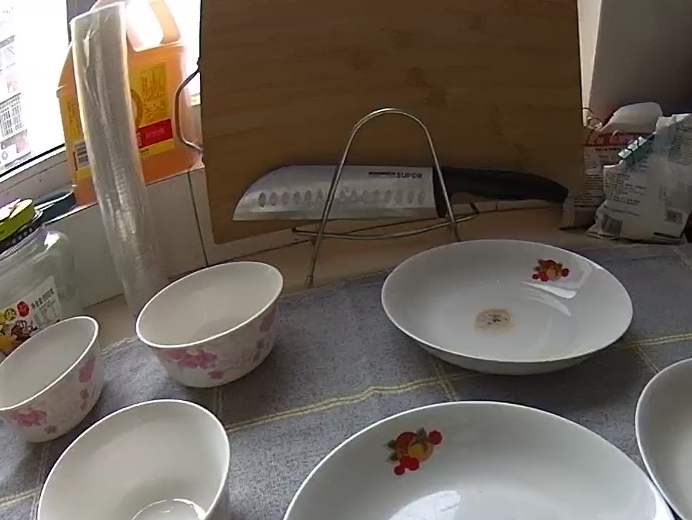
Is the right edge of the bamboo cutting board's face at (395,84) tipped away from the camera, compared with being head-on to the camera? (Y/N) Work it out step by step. Normal (right, down, forward): x=0.12, y=0.08, z=-0.99
Result: Y
